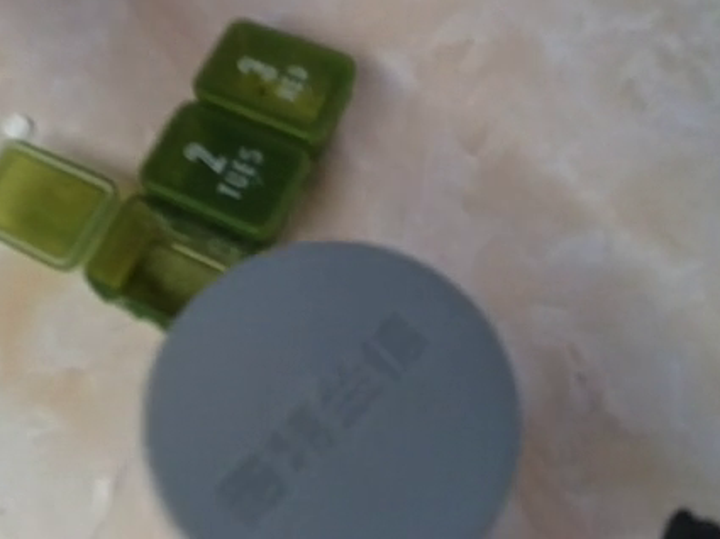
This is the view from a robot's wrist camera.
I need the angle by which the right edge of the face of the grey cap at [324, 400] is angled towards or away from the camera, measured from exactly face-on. 2° towards the camera.
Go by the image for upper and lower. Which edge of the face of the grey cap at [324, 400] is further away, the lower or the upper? The upper edge.
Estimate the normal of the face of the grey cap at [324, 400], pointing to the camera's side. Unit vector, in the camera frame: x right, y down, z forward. [-0.01, -0.33, -0.94]
